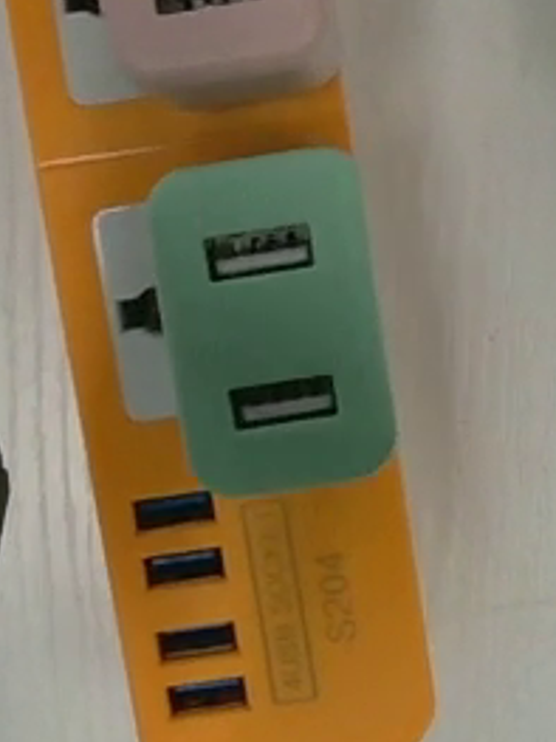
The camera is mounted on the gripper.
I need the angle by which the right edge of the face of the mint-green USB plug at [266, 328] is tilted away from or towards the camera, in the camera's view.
2° towards the camera.

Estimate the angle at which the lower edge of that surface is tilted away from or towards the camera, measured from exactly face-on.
7° away from the camera.

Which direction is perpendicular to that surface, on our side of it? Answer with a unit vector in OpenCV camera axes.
x=-0.03, y=0.16, z=-0.99

